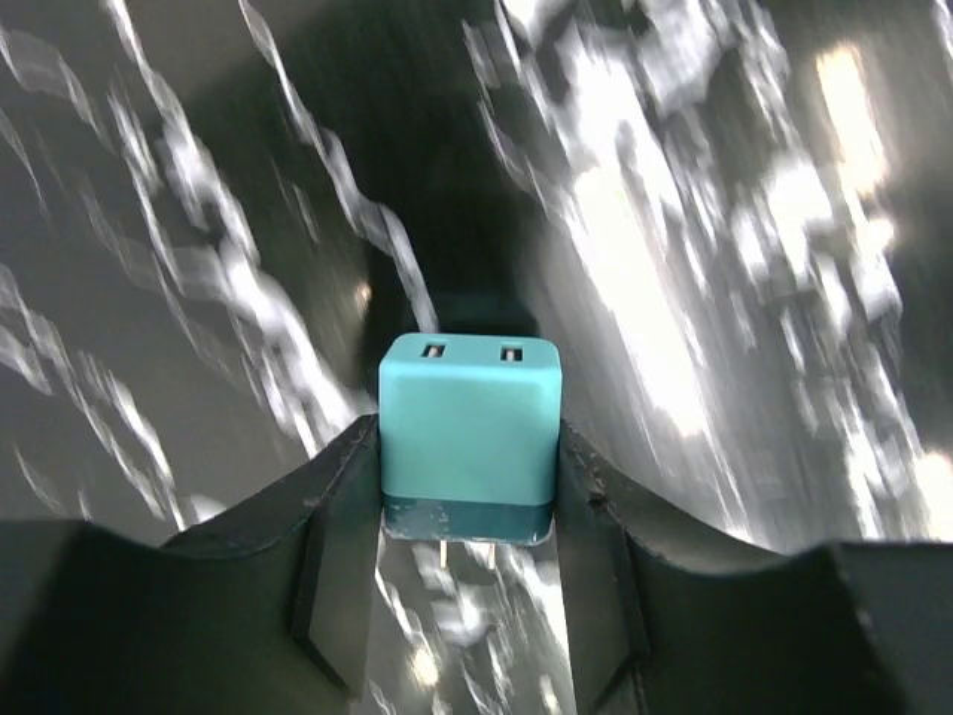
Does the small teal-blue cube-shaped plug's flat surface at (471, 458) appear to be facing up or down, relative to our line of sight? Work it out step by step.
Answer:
Normal (right, down, forward): (-0.09, 0.19, -0.98)
Result: down
